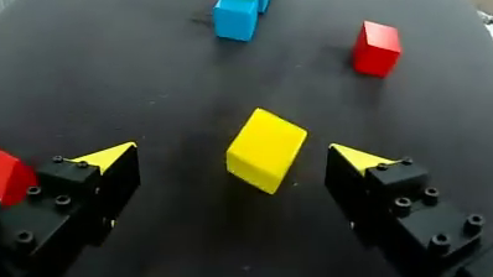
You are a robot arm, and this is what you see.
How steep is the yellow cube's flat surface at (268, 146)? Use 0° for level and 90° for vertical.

3 deg.

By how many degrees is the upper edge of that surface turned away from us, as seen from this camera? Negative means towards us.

21

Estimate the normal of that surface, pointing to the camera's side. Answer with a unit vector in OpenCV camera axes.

x=0.04, y=-0.39, z=-0.92

